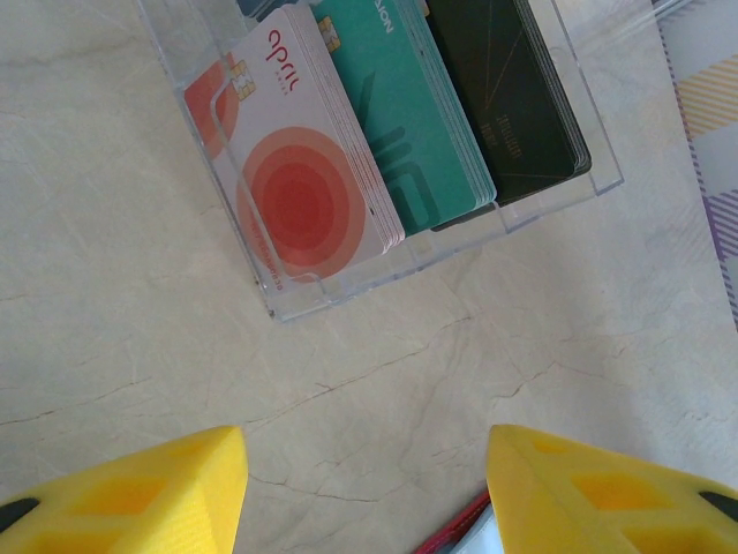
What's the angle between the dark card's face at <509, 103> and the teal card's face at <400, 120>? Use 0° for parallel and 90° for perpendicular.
1°.
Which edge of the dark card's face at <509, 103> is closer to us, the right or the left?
The right edge.
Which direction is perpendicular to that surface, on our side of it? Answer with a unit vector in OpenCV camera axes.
[-0.46, 0.24, -0.86]
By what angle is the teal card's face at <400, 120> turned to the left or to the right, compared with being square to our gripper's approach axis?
27° to the left.
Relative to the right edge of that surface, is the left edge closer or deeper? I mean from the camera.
Deeper.
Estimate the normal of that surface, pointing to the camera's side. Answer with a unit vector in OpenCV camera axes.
[-0.44, 0.25, -0.86]
